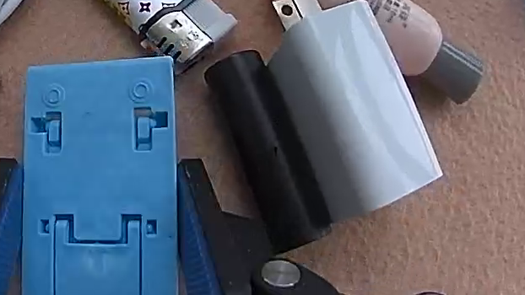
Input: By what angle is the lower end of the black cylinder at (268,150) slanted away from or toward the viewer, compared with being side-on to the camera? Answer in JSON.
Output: {"direction": "toward", "degrees": 7}
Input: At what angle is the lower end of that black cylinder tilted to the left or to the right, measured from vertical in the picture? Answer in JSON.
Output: {"direction": "right", "degrees": 21}
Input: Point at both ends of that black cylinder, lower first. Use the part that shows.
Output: (302,246) and (230,54)
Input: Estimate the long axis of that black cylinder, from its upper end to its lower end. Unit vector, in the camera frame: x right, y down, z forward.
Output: (0.36, 0.92, -0.13)
